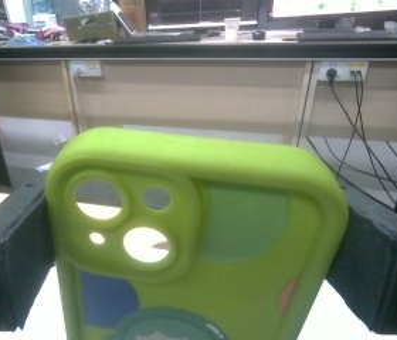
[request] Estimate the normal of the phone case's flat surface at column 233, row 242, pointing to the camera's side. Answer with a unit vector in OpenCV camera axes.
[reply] x=0.03, y=0.37, z=-0.93
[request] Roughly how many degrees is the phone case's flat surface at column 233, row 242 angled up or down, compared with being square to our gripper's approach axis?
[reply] down by 4 deg
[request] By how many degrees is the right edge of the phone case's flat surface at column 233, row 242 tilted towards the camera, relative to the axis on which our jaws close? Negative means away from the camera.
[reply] 7
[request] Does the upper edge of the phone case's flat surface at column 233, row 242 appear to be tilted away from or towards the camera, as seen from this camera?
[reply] towards
